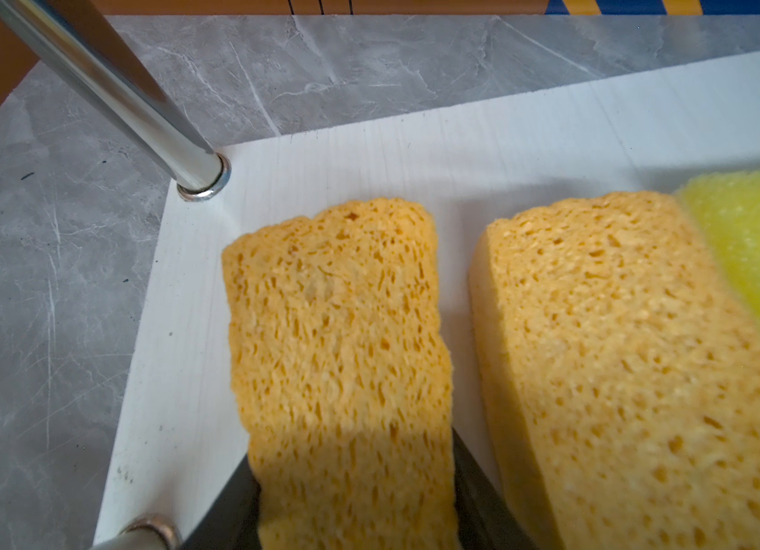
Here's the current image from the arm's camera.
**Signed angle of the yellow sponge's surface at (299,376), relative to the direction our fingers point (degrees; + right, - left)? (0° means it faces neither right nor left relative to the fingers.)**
-3

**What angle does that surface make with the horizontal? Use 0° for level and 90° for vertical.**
13 degrees

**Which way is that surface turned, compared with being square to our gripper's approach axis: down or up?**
Up

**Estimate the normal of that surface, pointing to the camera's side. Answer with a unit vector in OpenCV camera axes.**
x=0.01, y=-0.18, z=-0.98

